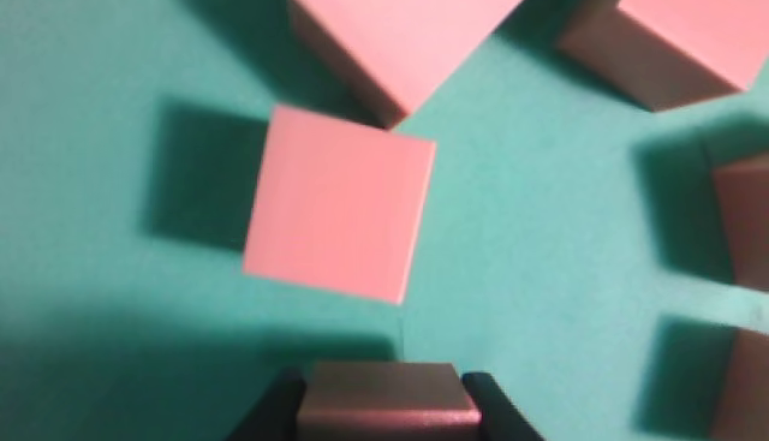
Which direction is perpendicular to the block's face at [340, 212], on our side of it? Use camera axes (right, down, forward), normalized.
x=0.11, y=0.02, z=-0.99
